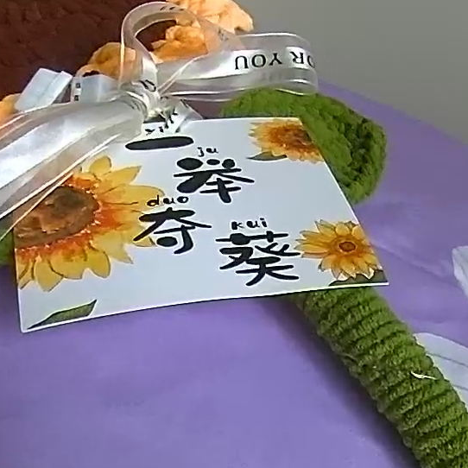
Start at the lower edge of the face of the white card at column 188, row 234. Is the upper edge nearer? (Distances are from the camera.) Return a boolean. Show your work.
Normal (right, down, forward): (0.11, -0.67, -0.74)
Result: false
